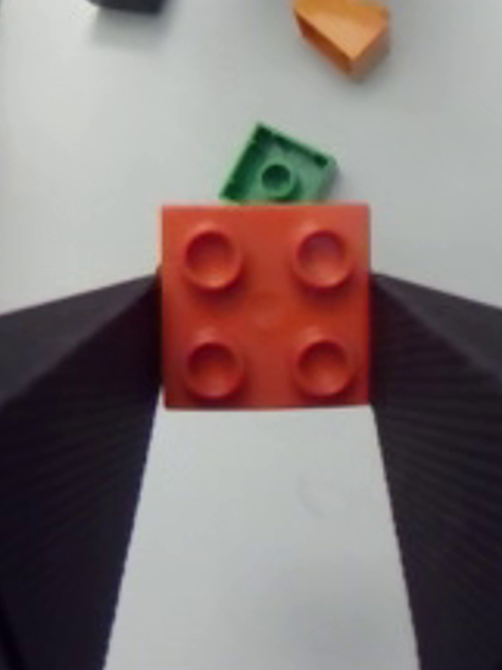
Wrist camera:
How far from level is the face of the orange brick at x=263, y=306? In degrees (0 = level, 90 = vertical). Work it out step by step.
Normal (right, down, forward): x=-0.02, y=0.15, z=-0.99
Up: x=-0.19, y=0.07, z=-0.98
Result: 11 deg
